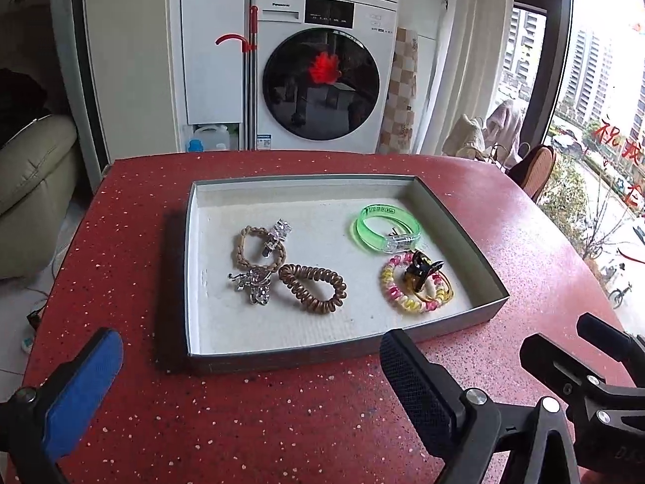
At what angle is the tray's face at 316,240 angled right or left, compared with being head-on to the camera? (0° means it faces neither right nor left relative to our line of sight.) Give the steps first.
Normal (right, down, forward): (0.16, -0.73, -0.66)
Result: right by 12°
